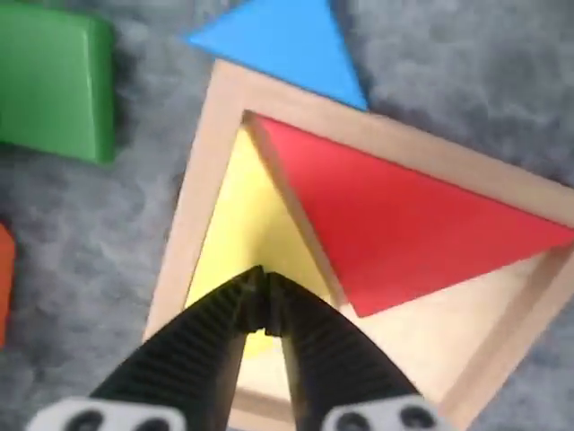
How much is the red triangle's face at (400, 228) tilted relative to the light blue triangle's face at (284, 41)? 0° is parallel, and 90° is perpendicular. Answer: 3°
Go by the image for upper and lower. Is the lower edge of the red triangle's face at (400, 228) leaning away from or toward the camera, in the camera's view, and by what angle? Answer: away by 26°
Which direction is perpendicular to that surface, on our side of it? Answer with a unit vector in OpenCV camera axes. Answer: [-0.07, 0.40, -0.91]
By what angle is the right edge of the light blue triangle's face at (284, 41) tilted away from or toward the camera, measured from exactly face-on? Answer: toward by 3°
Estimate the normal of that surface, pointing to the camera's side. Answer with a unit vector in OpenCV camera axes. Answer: [-0.04, 0.37, -0.93]
